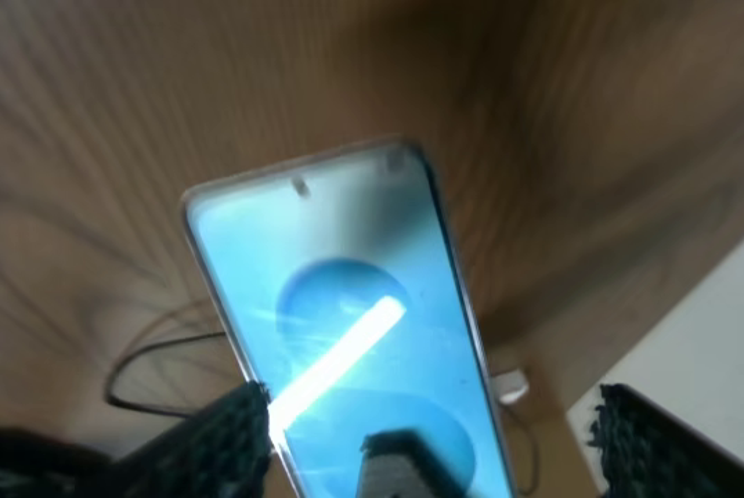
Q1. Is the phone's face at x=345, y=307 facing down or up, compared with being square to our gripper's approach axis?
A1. up

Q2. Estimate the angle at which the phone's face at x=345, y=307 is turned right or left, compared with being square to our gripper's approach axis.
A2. 1 degree right

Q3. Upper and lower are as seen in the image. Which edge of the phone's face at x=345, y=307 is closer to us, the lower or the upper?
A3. upper

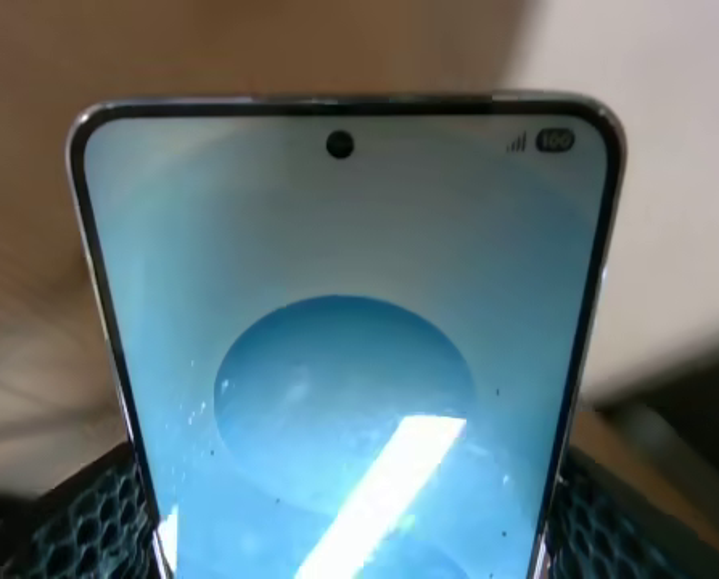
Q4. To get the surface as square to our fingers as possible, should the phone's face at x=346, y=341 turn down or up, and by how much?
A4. turn it 3 degrees down

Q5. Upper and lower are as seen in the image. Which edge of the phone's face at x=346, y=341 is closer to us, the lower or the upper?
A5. upper

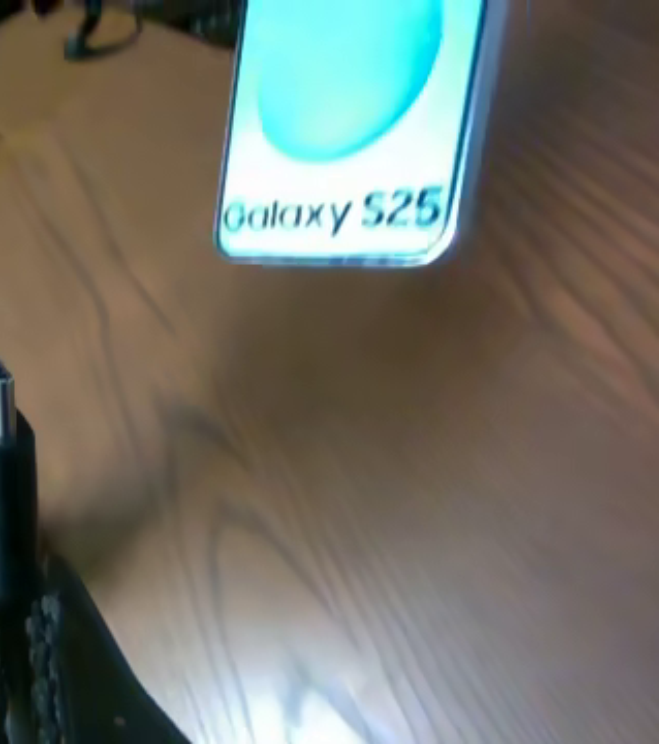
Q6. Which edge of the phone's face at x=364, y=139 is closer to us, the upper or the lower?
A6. lower

